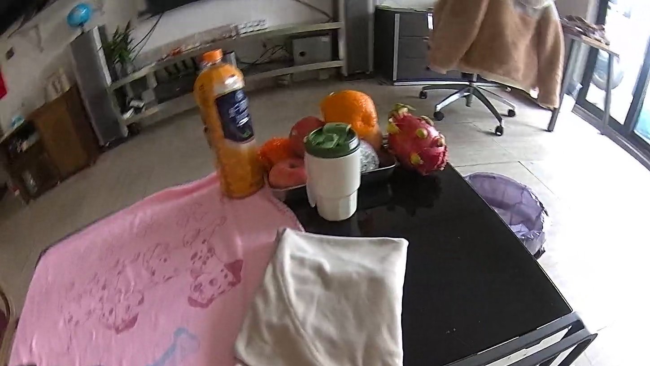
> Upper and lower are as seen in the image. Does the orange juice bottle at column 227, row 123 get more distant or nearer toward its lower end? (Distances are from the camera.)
more distant
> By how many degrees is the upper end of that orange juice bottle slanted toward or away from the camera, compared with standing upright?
4° away from the camera
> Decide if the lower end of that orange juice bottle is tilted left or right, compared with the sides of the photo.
right
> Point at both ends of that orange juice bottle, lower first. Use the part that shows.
column 246, row 197 and column 211, row 50
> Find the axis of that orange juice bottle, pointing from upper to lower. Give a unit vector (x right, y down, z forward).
x=0.11, y=0.86, z=0.49
